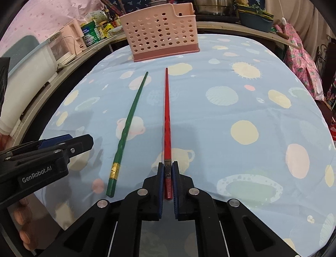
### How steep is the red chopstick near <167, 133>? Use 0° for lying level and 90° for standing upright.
1°

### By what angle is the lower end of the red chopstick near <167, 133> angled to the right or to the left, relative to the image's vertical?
to the right by 1°

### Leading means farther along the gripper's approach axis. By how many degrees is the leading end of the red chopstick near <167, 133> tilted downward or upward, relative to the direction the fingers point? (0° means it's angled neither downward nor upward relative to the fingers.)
upward by 40°

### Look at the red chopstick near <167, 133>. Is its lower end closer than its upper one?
yes

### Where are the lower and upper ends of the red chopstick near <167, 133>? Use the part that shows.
<168, 199> and <166, 67>

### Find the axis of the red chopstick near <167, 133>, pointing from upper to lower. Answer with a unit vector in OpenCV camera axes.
[0.01, 0.78, -0.62]

